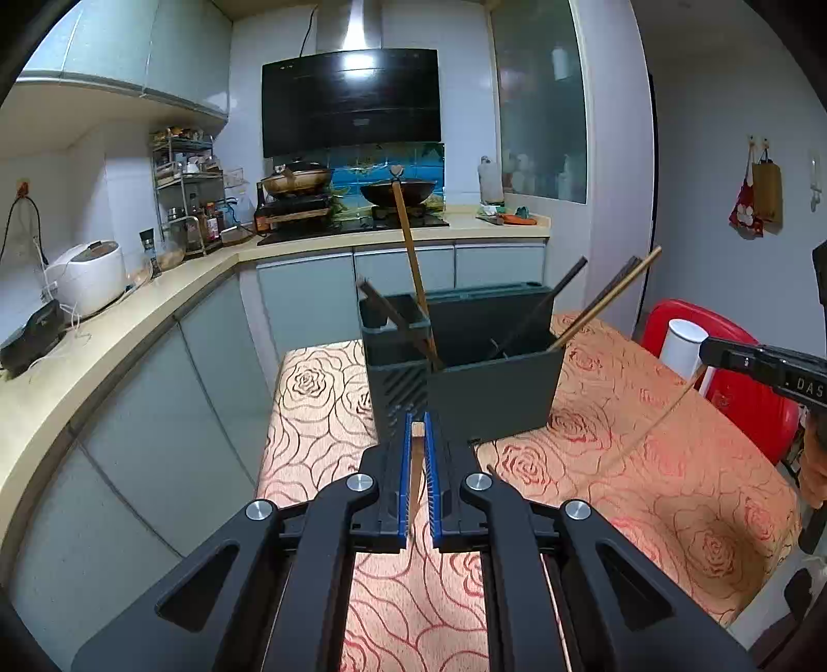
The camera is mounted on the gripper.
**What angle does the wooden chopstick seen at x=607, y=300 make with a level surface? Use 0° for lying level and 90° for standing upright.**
52 deg

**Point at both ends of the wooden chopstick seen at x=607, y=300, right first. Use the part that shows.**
x=661, y=247 and x=549, y=350

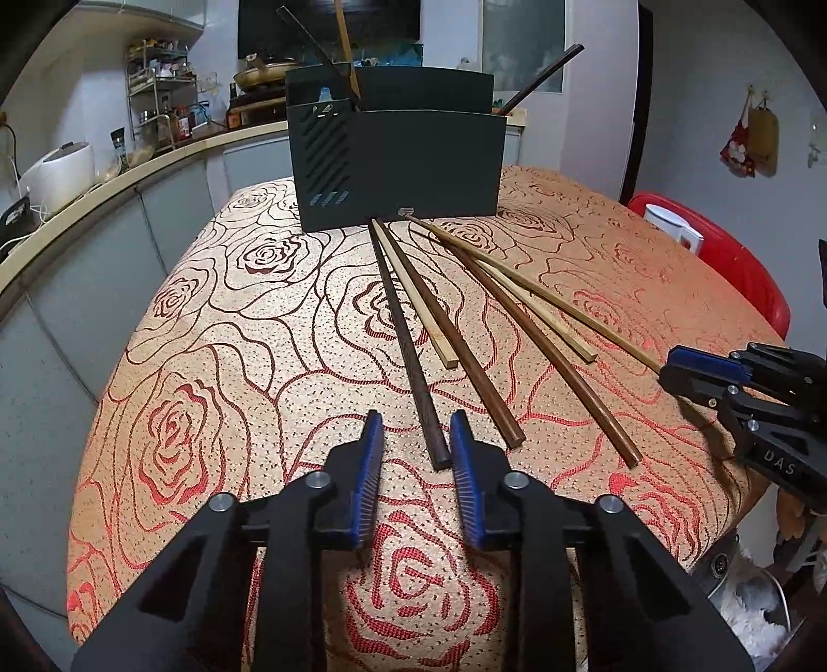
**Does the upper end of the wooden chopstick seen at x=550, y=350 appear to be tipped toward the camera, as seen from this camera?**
no

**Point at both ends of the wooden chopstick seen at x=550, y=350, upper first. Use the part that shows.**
x=450, y=245 and x=637, y=464

